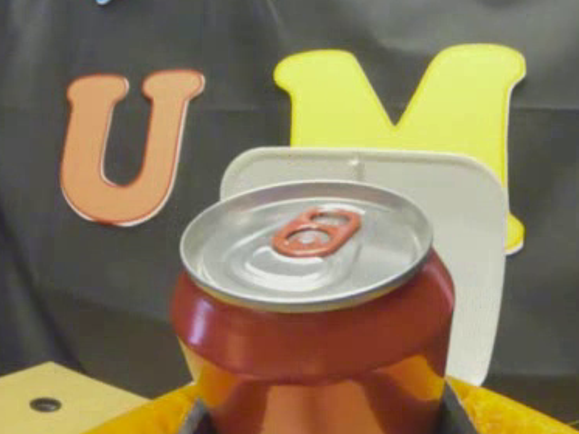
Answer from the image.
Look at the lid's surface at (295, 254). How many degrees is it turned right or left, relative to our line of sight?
7 degrees left

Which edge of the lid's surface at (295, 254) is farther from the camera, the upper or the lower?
The upper edge

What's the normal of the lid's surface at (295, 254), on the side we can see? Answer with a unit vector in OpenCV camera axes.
[-0.08, -0.82, -0.57]

